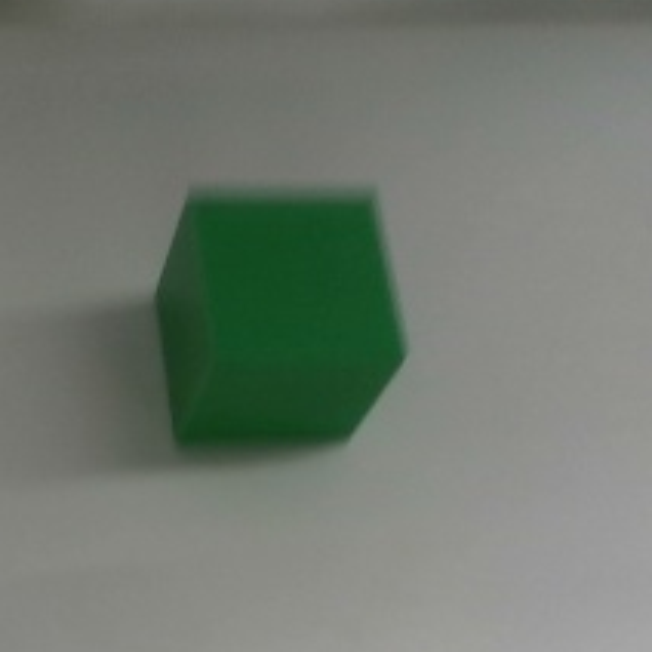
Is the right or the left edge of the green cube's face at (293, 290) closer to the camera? the left edge
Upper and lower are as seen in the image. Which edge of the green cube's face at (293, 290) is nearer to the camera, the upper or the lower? the lower edge
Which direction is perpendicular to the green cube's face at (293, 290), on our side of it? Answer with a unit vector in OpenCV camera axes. (0.25, -0.50, -0.83)
